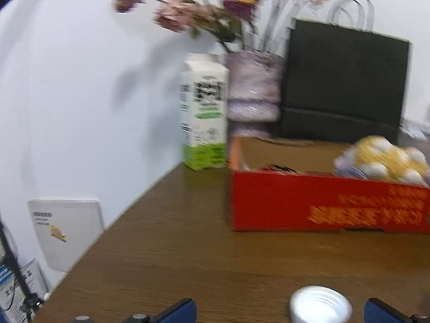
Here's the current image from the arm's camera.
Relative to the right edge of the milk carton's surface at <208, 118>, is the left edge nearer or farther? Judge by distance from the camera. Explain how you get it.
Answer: Normal (right, down, forward): x=0.39, y=0.21, z=-0.89
Result: Nearer.
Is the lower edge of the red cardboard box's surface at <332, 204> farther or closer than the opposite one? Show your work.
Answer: Normal (right, down, forward): x=-0.10, y=0.31, z=-0.95
Result: Farther.
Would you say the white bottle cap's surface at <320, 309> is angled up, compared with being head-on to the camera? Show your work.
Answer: Normal (right, down, forward): x=0.00, y=-0.95, z=-0.30
Result: Yes.
